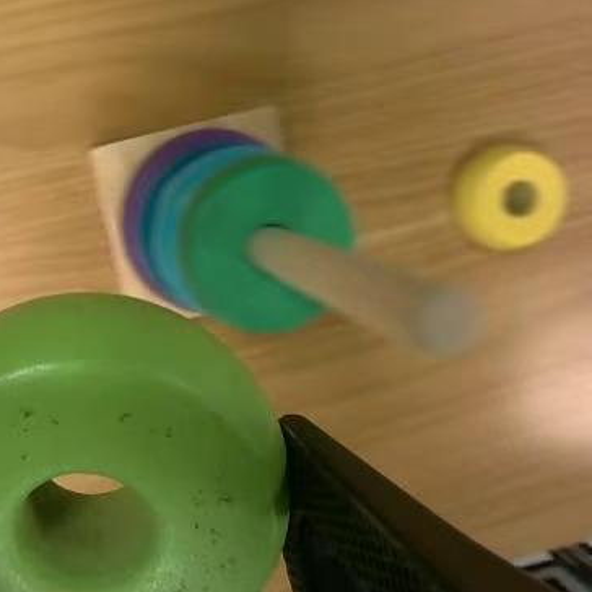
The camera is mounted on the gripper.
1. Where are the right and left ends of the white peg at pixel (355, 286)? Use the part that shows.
(473, 342) and (252, 237)
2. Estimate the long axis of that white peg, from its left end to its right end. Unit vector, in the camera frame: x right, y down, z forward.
(0.42, 0.26, -0.87)
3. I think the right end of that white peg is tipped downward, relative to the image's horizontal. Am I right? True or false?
true
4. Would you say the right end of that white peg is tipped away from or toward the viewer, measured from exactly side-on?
toward
